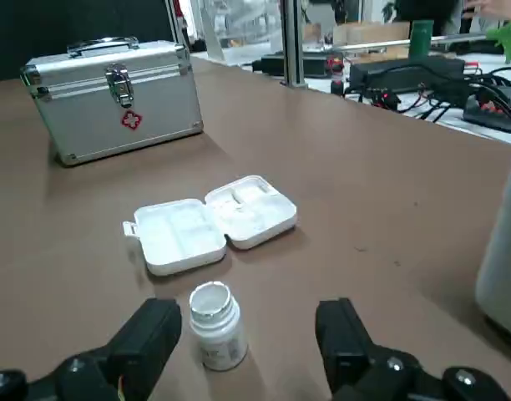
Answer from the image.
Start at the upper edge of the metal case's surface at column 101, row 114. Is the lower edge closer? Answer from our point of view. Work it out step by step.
Normal (right, down, forward): [0.45, 0.43, -0.79]
Result: no
